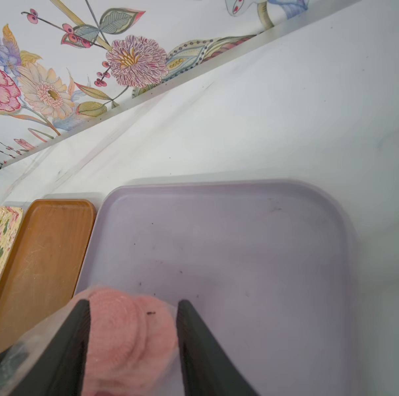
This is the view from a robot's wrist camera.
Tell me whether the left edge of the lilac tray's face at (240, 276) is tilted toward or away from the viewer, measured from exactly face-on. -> Away
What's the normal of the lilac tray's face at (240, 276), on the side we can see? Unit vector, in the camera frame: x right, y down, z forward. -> [-0.44, -0.35, -0.83]
